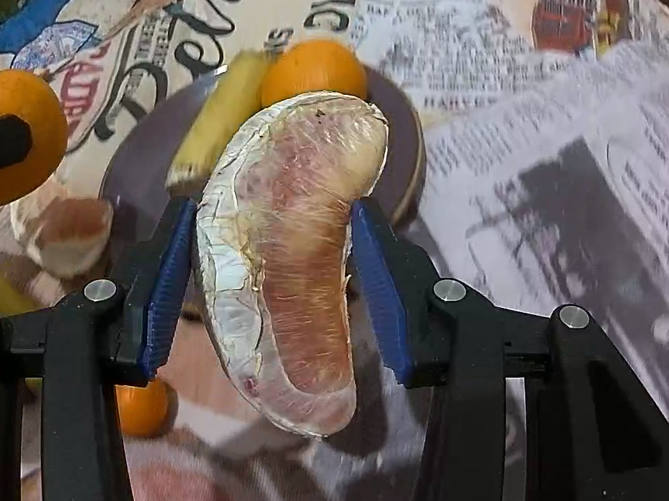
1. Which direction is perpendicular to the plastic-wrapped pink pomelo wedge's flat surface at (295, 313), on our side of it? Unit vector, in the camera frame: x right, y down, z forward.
x=0.49, y=-0.17, z=-0.85
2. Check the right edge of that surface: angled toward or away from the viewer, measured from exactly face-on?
Away
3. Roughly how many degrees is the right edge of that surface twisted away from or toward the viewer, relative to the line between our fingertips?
Away by 21 degrees
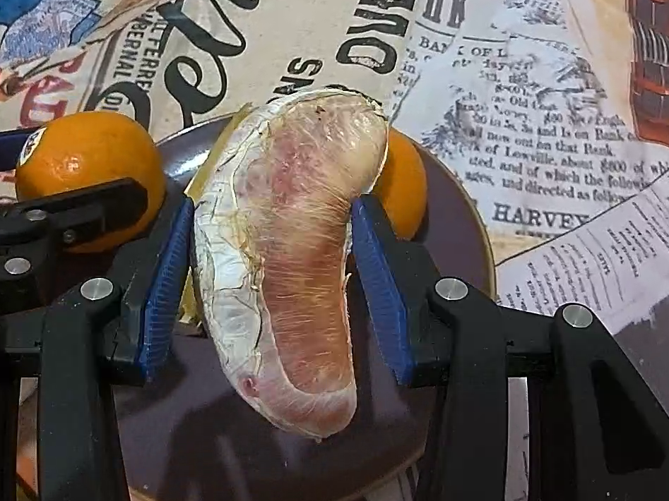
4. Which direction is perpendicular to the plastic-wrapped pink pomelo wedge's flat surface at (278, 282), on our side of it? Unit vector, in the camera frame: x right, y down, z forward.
x=0.34, y=-0.21, z=-0.92
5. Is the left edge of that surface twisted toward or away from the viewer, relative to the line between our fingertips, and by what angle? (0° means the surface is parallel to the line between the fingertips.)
Toward by 12 degrees
